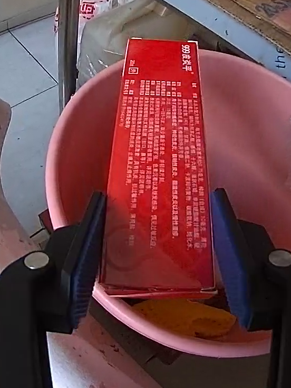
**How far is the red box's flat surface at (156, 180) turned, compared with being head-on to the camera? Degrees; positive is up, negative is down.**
30

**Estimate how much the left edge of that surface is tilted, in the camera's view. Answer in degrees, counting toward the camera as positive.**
2

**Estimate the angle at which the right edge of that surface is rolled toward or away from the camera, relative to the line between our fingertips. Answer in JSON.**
{"direction": "away", "degrees": 1}

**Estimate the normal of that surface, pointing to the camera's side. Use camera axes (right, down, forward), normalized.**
[0.00, -0.46, -0.89]

